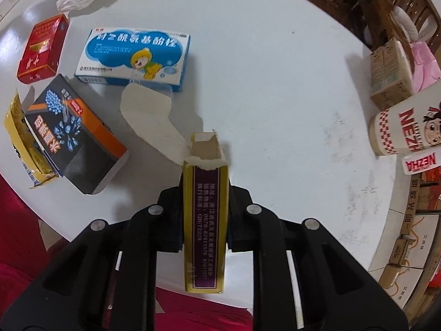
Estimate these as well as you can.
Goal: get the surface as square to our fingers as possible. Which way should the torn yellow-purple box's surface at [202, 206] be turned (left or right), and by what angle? turn it right by 1°
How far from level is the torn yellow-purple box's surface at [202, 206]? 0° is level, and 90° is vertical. 9°
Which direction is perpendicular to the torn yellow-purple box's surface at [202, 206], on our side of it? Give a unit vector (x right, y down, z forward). (0.07, 0.03, -1.00)
